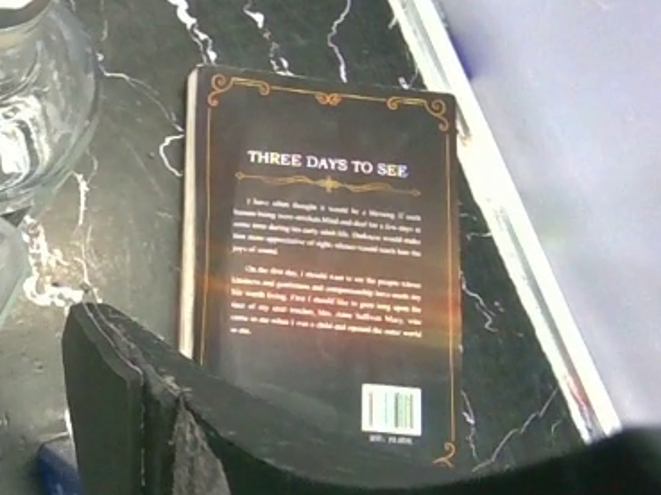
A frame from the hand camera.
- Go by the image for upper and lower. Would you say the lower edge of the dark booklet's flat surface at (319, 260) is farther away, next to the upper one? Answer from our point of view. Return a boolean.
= False
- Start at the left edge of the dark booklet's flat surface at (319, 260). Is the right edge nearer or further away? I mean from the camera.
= Further away
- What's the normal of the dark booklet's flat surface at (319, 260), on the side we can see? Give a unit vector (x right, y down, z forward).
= [0.48, -0.14, -0.87]
